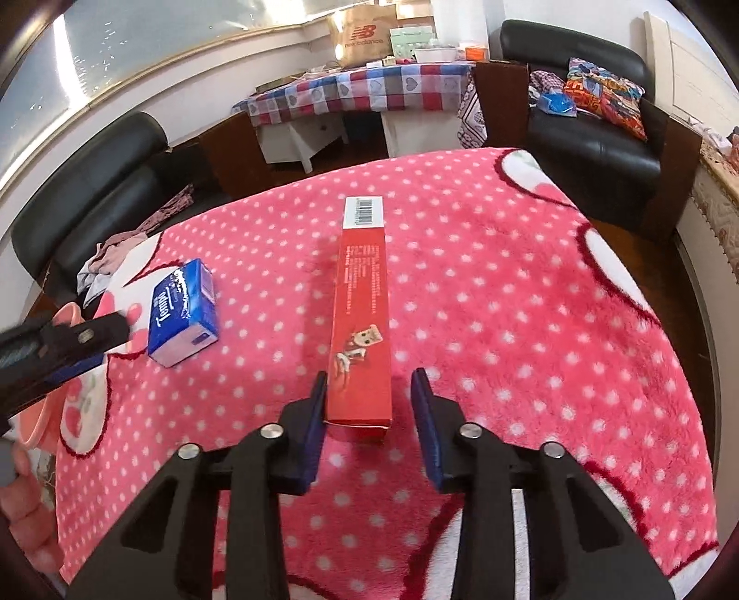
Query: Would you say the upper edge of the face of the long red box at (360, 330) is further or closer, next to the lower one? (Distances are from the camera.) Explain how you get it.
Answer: Normal (right, down, forward): x=-0.10, y=-0.60, z=-0.79
Result: further
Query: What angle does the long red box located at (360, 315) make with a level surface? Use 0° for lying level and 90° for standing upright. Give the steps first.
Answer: Ends: upper (364, 195); lower (357, 435)
Axis, lower to upper (right, down, forward): x=0.01, y=-0.80, z=0.61
Up: x=-0.19, y=-0.61, z=-0.77
Result: 1°
